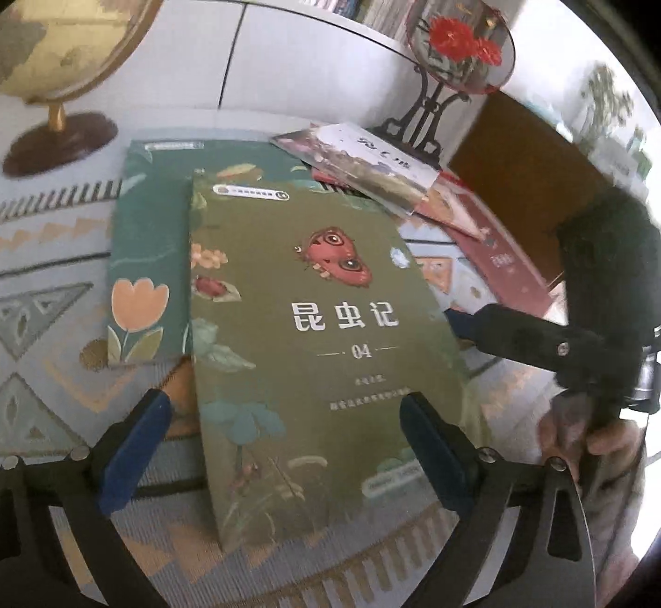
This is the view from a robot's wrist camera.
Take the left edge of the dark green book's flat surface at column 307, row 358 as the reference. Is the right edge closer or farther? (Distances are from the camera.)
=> farther
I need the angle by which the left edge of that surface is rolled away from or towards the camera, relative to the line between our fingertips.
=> towards the camera by 15 degrees
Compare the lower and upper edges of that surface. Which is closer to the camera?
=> the lower edge
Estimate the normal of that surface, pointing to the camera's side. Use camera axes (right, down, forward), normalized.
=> (0.39, -0.55, -0.74)
